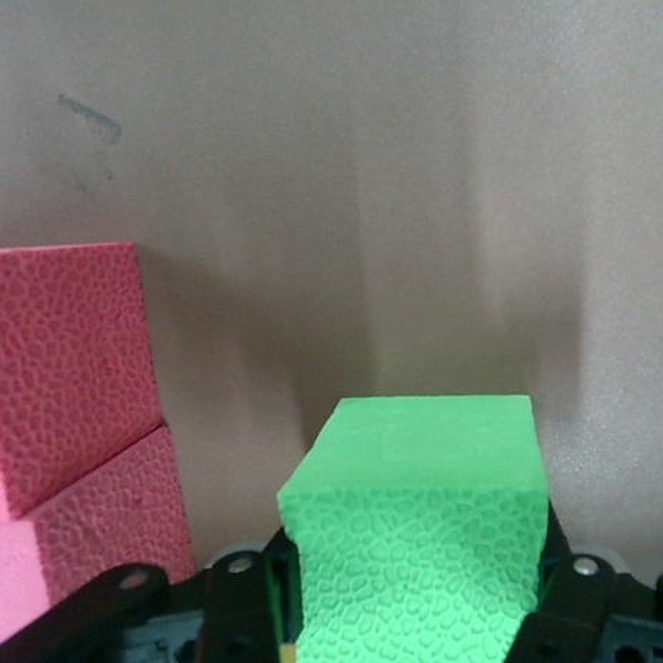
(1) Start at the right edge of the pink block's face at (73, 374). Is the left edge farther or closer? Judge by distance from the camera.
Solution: closer
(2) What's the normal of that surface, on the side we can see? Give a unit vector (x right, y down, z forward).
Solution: x=0.96, y=-0.04, z=-0.29
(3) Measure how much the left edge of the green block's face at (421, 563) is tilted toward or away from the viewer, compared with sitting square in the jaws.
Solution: away from the viewer by 3 degrees
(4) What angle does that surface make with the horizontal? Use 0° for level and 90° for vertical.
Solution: 3 degrees
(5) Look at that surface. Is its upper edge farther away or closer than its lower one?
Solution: closer
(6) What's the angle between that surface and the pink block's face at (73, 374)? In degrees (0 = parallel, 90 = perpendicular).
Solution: 90 degrees
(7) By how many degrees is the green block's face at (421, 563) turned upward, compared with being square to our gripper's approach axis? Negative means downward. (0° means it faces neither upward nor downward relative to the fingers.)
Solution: -3
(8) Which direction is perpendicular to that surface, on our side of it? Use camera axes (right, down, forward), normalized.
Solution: x=-0.27, y=0.16, z=-0.95
